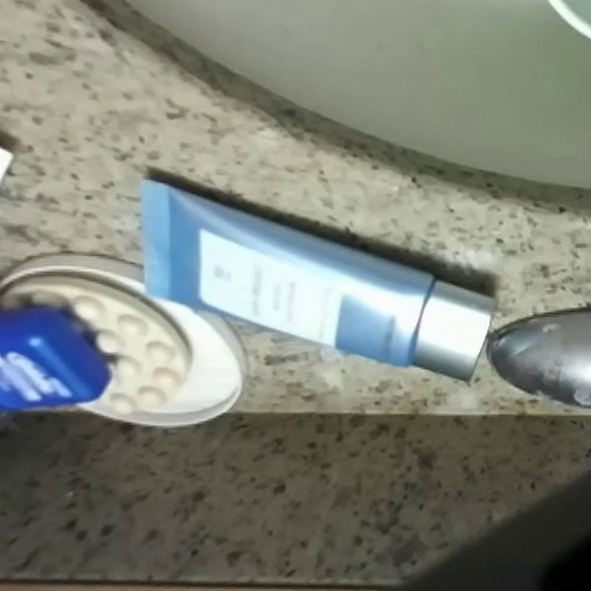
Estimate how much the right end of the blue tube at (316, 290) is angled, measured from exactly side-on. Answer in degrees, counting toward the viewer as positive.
14
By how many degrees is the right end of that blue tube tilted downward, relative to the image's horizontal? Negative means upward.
17
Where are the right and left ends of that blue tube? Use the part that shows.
(485, 340) and (122, 232)
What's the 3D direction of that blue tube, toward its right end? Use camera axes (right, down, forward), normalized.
(0.92, 0.29, -0.25)
